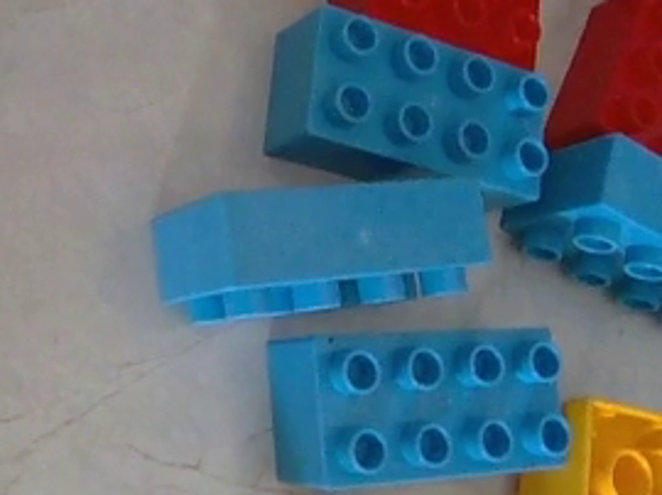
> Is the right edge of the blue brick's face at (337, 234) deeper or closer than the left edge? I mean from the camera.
Deeper
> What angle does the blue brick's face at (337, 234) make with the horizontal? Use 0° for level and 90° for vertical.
0°
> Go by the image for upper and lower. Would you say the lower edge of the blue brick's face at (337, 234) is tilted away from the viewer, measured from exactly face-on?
No
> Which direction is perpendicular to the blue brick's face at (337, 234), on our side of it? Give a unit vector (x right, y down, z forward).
x=0.55, y=-0.16, z=-0.82
